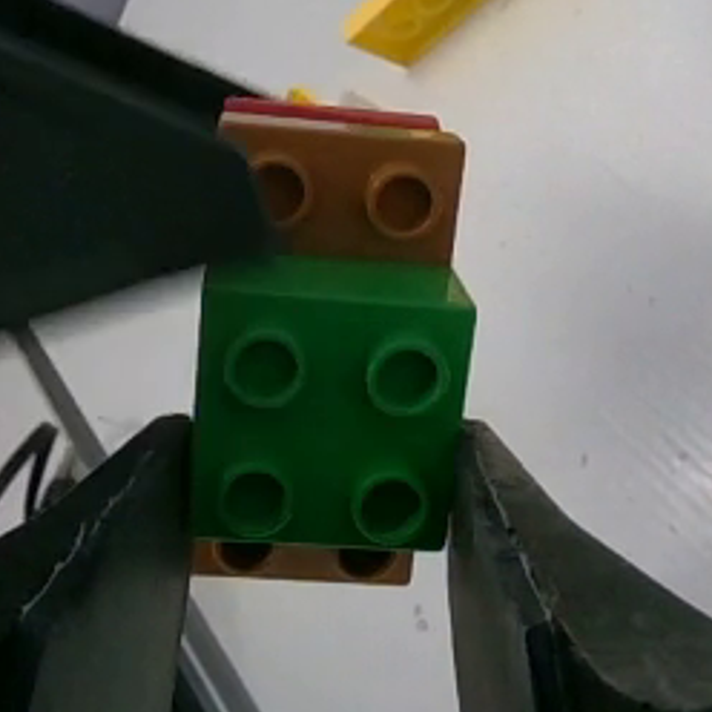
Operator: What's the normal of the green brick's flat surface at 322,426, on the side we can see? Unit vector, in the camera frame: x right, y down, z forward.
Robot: [0.05, 0.36, -0.93]
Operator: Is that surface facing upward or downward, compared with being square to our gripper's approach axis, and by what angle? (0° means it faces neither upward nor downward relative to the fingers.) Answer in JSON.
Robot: {"direction": "up", "degrees": 32}
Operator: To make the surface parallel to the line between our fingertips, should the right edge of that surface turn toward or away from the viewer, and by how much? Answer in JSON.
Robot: {"turn": "toward", "degrees": 4}
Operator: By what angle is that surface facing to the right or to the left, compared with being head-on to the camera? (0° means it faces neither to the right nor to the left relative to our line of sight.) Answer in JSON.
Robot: {"direction": "right", "degrees": 1}
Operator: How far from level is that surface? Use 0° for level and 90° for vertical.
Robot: 60 degrees.
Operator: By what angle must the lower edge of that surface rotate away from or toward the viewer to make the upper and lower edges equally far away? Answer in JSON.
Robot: {"turn": "toward", "degrees": 24}
